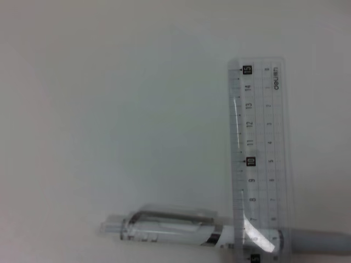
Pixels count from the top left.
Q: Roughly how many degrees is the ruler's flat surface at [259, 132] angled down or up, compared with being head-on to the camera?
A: up by 4 deg
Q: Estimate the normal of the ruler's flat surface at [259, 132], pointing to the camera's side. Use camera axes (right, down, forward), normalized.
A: x=0.04, y=-0.06, z=-1.00
